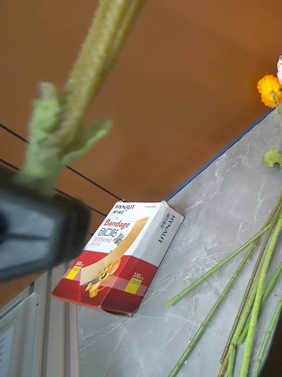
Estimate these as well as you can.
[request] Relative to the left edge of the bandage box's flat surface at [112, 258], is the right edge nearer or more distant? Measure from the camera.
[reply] nearer
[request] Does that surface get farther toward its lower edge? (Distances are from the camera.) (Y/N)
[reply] N
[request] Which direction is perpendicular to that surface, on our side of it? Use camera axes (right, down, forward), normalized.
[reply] [-0.67, -0.58, -0.45]
